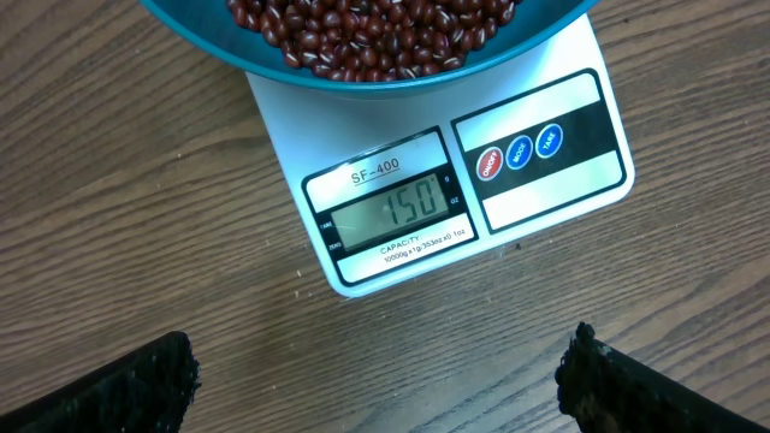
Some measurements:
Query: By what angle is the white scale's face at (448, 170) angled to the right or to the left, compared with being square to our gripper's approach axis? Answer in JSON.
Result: {"direction": "none", "degrees": 0}
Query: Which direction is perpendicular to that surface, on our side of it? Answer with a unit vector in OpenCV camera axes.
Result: [-0.01, 0.13, -0.99]
